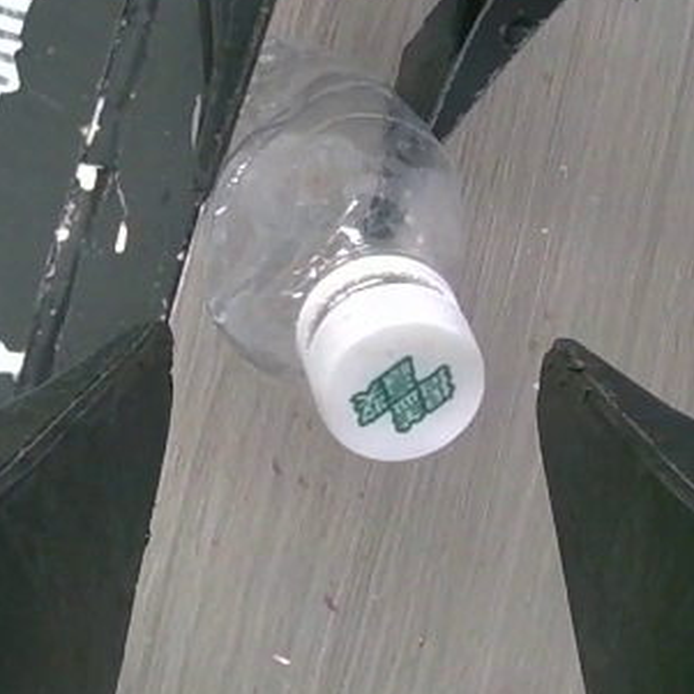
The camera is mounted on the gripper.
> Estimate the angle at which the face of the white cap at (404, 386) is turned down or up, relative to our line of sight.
30° down
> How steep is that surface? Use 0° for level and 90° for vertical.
22°
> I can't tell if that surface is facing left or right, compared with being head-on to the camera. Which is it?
Right
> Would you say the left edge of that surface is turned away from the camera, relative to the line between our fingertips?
No
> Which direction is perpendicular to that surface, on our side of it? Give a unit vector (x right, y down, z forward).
(0.14, 0.46, -0.88)
